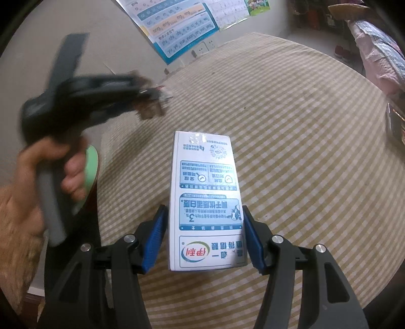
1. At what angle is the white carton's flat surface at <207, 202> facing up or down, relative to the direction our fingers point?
40 deg up.
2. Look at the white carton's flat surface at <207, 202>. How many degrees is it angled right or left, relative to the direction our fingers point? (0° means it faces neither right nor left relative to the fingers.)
3 deg right.
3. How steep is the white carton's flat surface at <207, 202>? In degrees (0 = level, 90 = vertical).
27 deg.
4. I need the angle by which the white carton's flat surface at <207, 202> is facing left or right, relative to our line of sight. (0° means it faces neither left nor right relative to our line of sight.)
4 deg right.
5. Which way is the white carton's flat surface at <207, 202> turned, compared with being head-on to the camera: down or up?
Up.
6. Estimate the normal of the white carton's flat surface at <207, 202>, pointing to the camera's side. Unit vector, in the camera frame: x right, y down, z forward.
(0.04, -0.46, -0.89)
